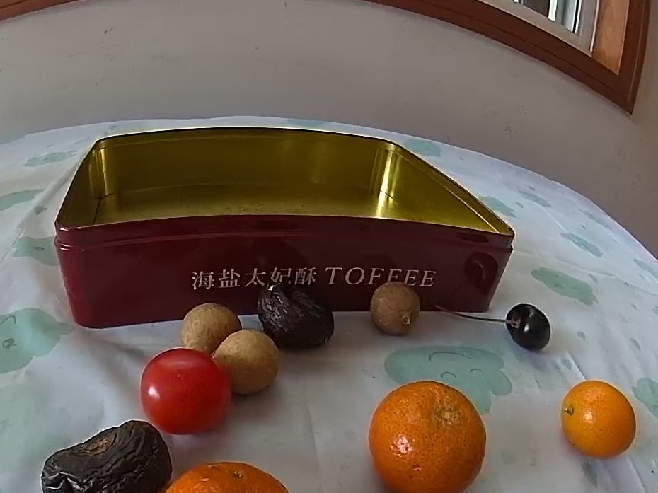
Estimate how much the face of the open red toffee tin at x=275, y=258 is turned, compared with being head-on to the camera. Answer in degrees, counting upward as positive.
-29
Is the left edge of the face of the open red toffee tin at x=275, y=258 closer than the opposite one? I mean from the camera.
yep
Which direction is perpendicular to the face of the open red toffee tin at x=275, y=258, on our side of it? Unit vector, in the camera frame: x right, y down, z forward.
[0.30, 0.46, -0.84]
